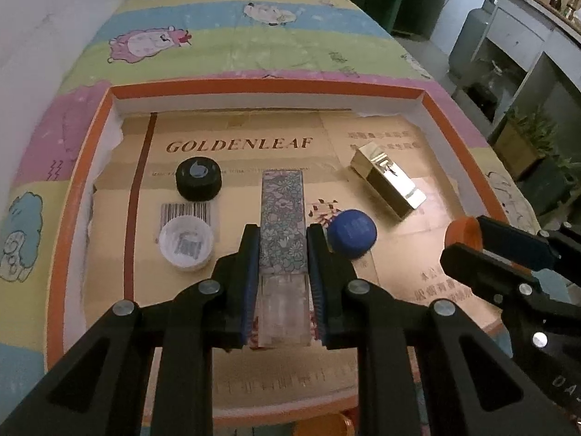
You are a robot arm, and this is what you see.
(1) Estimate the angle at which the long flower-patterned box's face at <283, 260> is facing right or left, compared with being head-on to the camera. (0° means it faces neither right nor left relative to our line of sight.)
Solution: 4 deg right
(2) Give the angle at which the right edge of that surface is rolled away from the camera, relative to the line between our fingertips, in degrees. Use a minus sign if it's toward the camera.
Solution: 3
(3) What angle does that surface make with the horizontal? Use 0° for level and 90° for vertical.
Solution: 6 deg
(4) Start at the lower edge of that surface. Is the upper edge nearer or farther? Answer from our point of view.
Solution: farther
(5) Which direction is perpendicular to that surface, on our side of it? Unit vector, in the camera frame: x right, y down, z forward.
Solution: [0.09, -0.41, -0.91]
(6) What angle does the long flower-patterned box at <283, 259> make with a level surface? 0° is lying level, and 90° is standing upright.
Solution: 5 deg
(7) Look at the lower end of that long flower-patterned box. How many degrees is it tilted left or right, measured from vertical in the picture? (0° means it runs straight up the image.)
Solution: 1 deg left
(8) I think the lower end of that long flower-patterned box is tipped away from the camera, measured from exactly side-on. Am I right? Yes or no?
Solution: no
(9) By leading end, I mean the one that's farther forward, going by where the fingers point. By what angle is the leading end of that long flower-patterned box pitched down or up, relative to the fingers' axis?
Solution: 38 deg up
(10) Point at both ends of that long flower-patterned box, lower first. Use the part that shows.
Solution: <282, 347> and <284, 169>
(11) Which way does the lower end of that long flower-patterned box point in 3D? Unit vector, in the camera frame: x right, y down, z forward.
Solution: [0.00, 0.91, -0.41]
